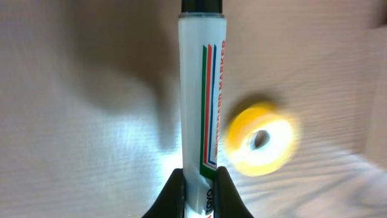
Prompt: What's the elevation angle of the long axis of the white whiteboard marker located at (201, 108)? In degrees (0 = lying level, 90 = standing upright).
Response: 1 degree

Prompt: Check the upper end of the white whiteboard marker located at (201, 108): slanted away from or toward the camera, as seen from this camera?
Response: toward the camera

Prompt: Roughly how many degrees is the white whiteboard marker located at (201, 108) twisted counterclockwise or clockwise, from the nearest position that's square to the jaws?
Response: 0 degrees

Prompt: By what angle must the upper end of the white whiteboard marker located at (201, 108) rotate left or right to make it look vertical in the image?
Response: turn it 1 degree left

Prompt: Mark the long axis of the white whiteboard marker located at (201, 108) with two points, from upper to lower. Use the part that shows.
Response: (202, 0) and (199, 217)

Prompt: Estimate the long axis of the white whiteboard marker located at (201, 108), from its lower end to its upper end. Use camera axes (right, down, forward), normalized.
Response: [0.00, -0.95, -0.31]

